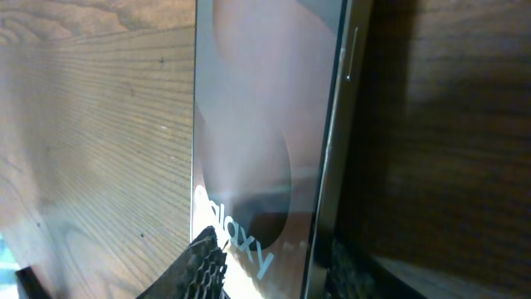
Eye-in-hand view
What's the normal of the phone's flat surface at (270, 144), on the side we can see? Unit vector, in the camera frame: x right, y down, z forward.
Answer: x=-0.64, y=0.07, z=-0.77
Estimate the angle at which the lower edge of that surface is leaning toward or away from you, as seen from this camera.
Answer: 4 deg away from me
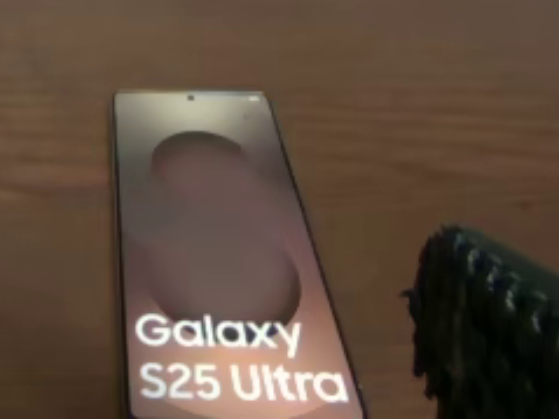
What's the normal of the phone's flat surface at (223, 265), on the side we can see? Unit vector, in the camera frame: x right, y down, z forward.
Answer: x=0.19, y=-0.67, z=-0.71
